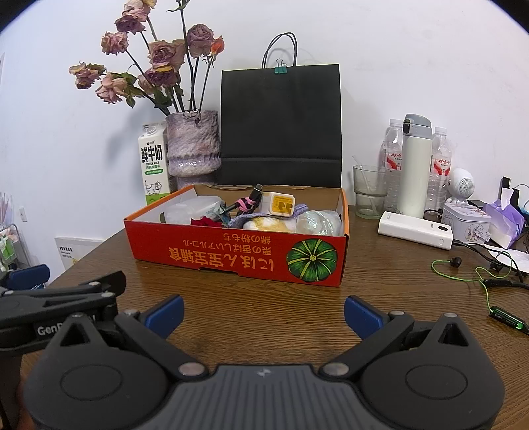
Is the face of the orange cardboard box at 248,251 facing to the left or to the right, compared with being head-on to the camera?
Left.
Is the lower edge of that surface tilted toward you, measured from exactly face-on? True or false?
False.
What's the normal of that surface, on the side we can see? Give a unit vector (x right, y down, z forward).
x=-0.26, y=0.39, z=-0.88
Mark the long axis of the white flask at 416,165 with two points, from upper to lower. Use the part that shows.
418,115 and 410,216
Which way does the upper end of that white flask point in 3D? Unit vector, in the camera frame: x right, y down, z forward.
x=-0.05, y=-0.94, z=-0.34
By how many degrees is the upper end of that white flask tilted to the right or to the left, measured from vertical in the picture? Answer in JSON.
{"direction": "right", "degrees": 5}
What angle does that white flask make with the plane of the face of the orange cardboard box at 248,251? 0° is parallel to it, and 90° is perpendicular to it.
3°.
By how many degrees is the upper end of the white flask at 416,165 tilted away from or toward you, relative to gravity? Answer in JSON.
{"direction": "toward", "degrees": 1}
